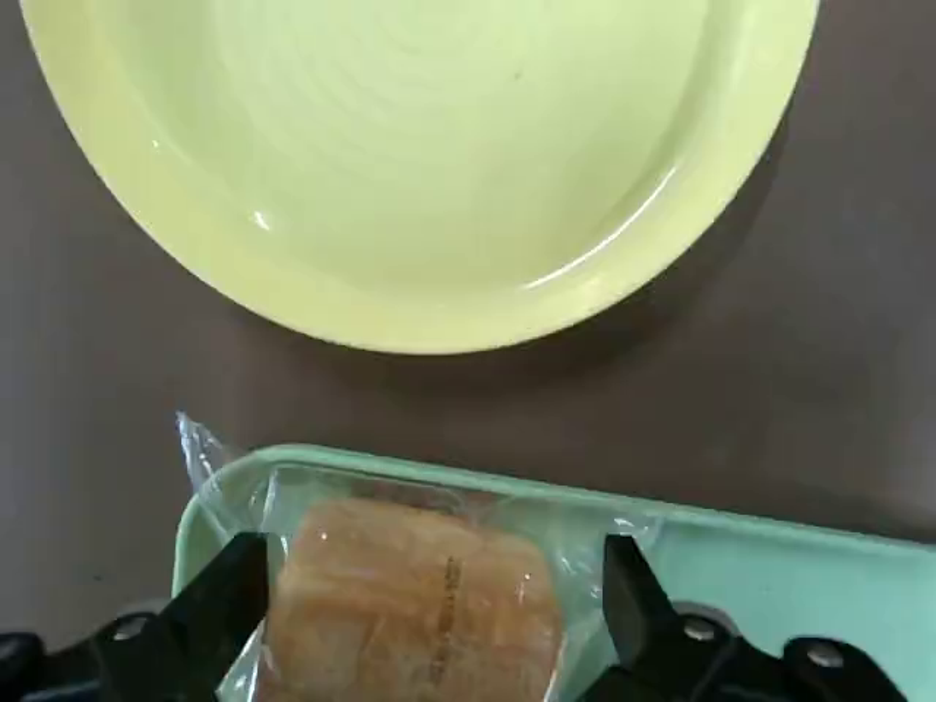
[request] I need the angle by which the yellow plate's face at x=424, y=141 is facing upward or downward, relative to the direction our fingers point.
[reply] Down by 3 degrees
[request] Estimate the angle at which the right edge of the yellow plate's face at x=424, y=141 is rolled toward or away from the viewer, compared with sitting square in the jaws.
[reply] Away by 2 degrees
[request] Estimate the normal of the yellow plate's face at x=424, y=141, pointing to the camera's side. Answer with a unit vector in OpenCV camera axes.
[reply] x=0.01, y=0.16, z=-0.99
